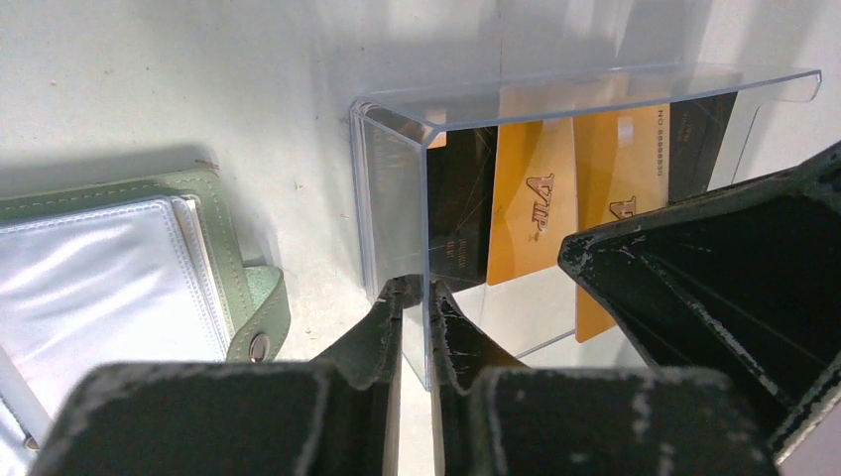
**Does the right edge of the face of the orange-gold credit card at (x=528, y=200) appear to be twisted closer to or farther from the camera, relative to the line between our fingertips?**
farther

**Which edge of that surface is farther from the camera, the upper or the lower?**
lower

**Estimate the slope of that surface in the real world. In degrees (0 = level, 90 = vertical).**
1°

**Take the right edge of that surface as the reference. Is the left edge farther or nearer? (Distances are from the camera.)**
nearer

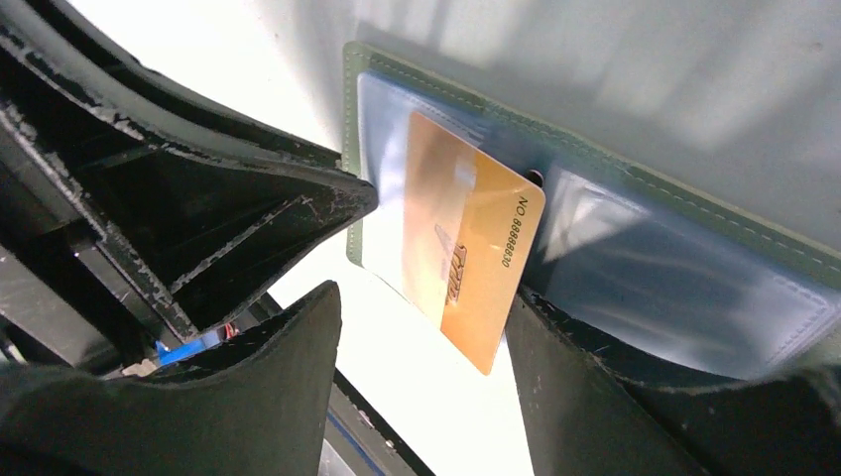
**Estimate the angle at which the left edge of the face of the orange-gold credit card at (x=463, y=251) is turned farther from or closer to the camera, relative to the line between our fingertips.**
49° farther

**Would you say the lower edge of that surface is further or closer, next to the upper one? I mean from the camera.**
further

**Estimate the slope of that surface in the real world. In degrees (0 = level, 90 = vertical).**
9°

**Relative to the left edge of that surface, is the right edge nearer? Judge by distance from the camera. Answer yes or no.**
yes

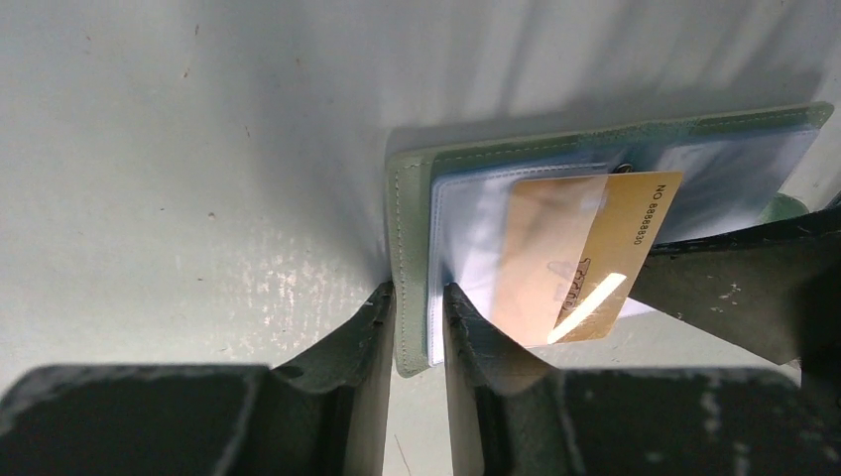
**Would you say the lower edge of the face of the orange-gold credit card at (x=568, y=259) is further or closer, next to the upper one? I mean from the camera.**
further

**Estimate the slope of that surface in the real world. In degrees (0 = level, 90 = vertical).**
12°

